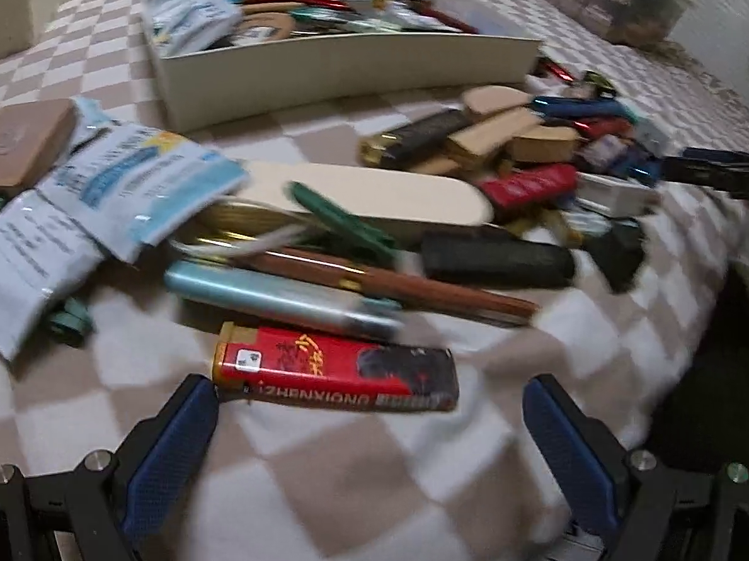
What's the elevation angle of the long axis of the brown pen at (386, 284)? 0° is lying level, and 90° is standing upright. 2°
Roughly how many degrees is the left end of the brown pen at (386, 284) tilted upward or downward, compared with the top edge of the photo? up by 13°
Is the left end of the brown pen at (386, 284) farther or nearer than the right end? nearer
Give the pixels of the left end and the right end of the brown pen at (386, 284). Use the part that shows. (236, 250) and (535, 317)
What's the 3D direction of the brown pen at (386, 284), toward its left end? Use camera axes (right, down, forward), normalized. x=-0.97, y=-0.22, z=-0.12
